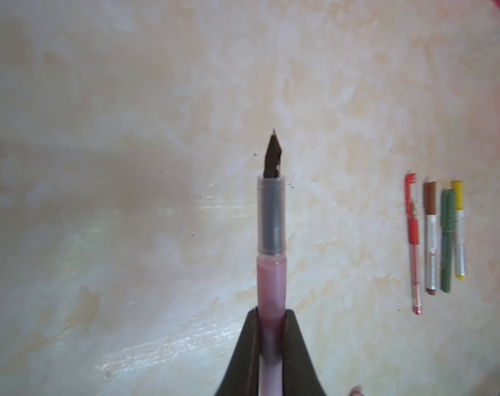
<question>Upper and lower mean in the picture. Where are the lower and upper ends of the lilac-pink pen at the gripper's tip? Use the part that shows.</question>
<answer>(271, 395) and (271, 131)</answer>
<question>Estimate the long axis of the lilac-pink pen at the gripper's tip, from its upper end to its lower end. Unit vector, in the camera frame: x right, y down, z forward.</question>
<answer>[0.02, 0.98, 0.18]</answer>
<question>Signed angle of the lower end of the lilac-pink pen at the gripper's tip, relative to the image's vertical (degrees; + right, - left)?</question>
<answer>0</answer>
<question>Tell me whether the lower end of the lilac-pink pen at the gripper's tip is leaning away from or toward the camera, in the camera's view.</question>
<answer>away from the camera</answer>
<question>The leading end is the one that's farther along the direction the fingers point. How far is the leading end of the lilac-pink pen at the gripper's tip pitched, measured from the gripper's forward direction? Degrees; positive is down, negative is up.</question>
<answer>-73</answer>
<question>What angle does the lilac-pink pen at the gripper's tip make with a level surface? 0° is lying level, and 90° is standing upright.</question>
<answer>9°</answer>
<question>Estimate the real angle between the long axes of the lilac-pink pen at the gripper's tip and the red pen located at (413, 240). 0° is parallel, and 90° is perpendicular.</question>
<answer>8°</answer>
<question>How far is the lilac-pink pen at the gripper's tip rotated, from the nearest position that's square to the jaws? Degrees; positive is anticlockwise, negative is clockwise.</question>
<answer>0</answer>
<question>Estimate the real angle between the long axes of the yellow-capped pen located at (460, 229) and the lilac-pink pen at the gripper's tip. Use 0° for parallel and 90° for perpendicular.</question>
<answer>8°</answer>
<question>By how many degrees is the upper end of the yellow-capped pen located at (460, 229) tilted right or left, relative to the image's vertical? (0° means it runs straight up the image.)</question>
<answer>0°</answer>
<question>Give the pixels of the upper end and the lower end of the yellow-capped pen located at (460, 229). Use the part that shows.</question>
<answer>(459, 180) and (460, 280)</answer>
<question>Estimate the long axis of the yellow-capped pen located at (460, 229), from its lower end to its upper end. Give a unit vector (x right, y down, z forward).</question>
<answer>[-0.04, -1.00, -0.05]</answer>
